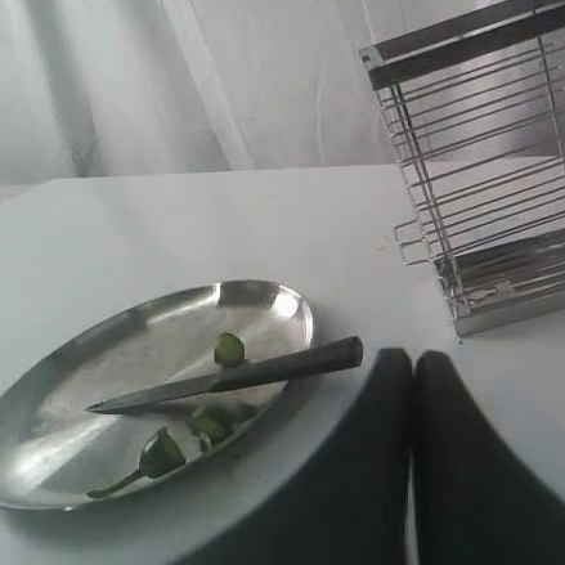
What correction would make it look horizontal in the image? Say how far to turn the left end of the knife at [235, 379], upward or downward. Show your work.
Ends: left [88, 410]; right [363, 351]
Result: turn it up by 12 degrees
